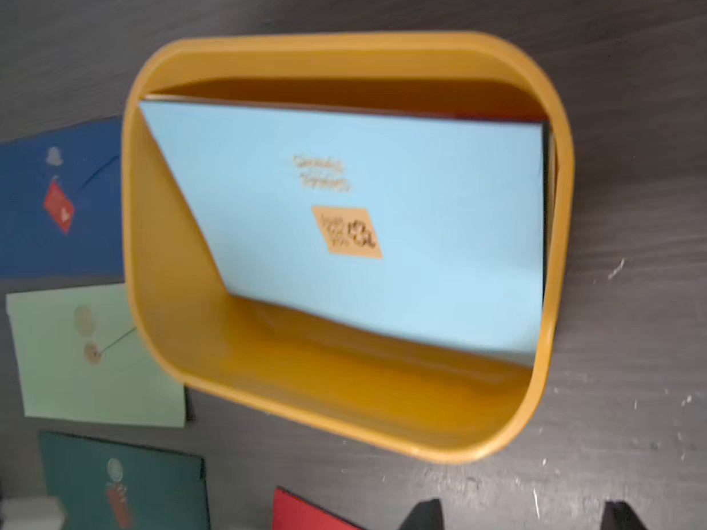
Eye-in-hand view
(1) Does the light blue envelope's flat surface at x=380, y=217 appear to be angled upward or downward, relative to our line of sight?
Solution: Down
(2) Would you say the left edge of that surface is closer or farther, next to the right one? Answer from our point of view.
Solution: Farther
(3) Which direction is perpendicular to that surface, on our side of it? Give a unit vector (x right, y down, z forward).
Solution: (-0.61, 0.45, -0.65)
